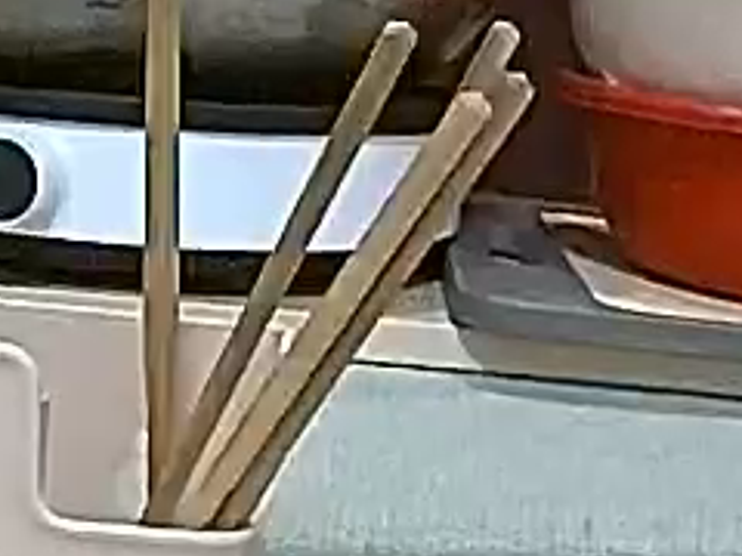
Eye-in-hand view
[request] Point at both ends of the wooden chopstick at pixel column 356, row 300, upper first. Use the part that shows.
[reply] column 514, row 70 and column 195, row 528
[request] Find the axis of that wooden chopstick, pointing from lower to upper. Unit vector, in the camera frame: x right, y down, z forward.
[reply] [0.48, -0.68, -0.55]
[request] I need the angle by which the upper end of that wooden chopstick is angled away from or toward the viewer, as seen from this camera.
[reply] 35 degrees toward
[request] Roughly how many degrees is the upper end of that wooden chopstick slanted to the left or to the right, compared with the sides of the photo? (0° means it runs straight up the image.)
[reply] 35 degrees right
